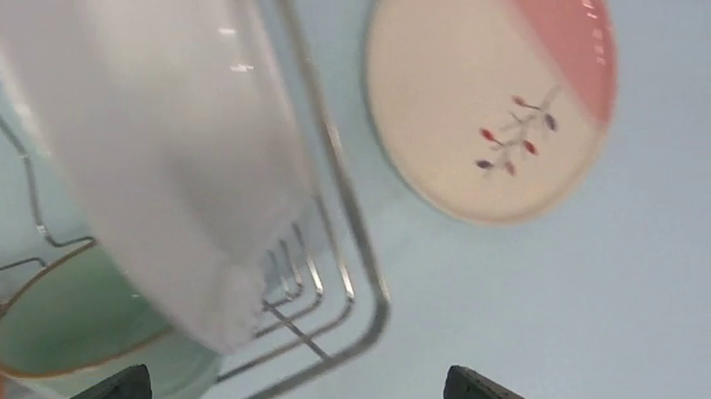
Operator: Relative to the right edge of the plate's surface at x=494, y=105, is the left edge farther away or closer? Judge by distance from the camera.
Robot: closer
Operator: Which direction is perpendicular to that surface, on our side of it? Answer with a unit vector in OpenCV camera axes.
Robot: [0.36, -0.07, -0.93]
